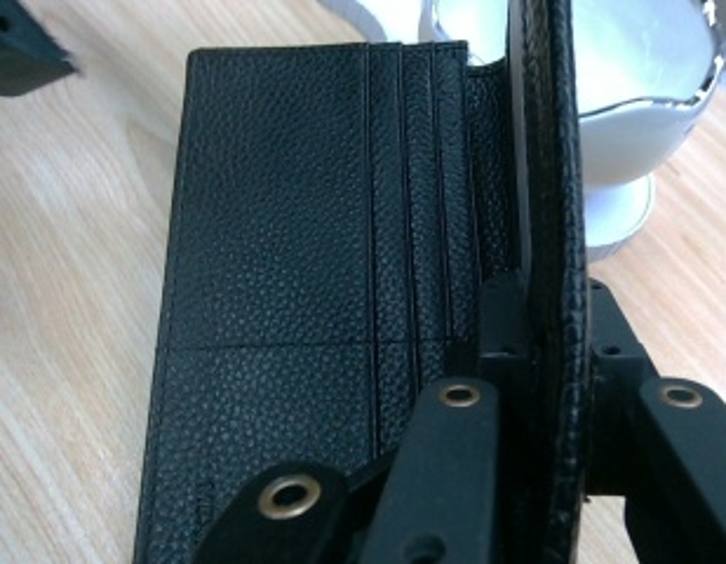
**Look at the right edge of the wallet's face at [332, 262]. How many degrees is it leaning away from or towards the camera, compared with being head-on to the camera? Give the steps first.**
Normal (right, down, forward): (-0.15, -0.27, -0.95)
Result: Towards by 12 deg

